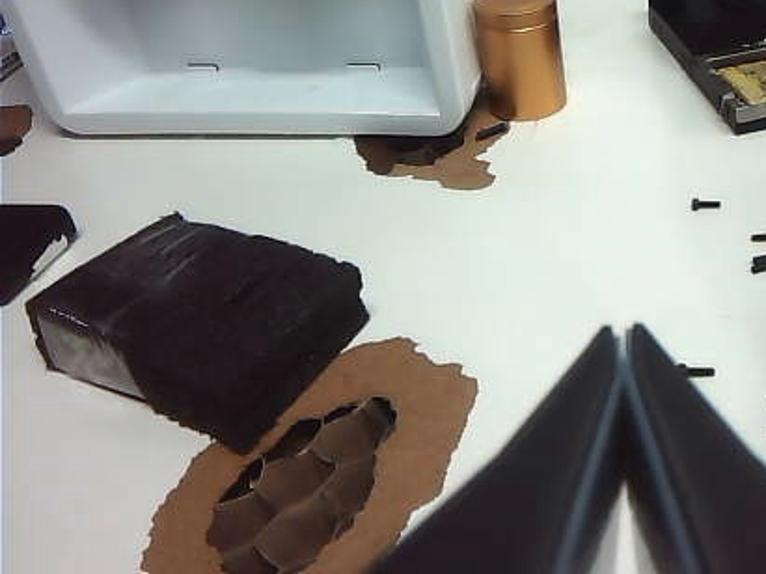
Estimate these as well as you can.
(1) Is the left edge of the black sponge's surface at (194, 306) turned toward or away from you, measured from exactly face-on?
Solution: Away
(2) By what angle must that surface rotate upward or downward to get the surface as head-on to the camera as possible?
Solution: Turn it 50° down
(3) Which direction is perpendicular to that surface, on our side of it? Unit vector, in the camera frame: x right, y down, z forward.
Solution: (-0.20, -0.73, -0.65)
